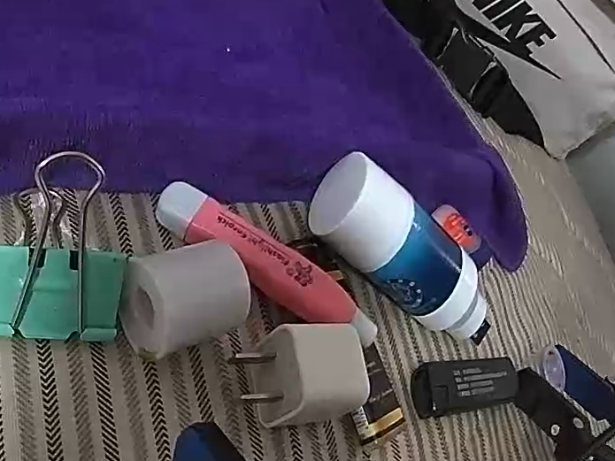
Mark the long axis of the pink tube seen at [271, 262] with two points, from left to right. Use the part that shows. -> [163, 189] and [373, 341]
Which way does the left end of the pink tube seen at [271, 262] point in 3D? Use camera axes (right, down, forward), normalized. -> x=-0.84, y=-0.54, z=-0.07
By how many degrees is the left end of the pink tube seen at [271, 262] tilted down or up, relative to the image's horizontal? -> 36 degrees up.
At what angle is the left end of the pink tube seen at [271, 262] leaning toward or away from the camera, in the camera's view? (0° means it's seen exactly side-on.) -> 3 degrees toward.
